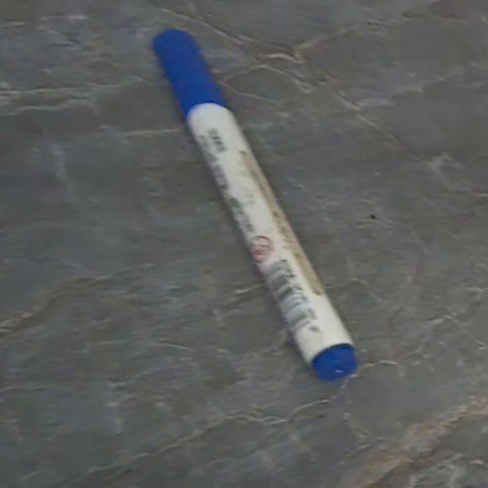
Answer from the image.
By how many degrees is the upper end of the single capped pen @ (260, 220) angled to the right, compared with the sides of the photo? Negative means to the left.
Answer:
-27
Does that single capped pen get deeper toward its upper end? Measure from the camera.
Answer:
Yep
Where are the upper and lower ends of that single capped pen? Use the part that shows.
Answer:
(163, 31) and (342, 379)
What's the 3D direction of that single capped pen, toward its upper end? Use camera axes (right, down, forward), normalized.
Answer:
[-0.32, -0.76, 0.56]
